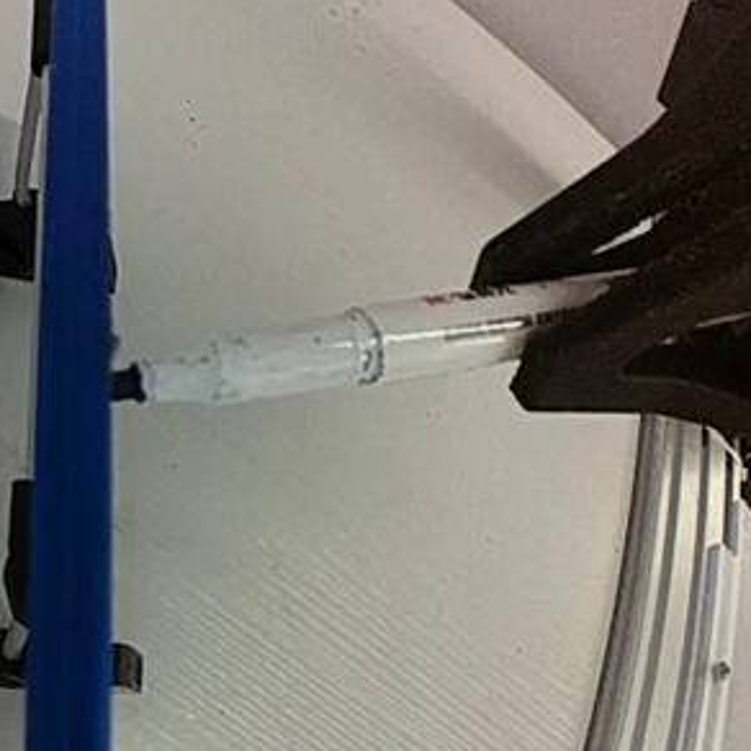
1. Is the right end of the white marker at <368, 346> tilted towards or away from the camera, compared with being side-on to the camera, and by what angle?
away by 33°
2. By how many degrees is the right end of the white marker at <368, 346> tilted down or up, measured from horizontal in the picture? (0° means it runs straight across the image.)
up by 11°
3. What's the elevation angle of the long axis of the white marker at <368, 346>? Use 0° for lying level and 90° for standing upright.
14°
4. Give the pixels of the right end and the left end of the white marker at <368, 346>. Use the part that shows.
<619, 296> and <117, 397>
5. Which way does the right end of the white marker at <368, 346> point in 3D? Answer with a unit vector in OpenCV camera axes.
x=0.84, y=-0.18, z=0.50
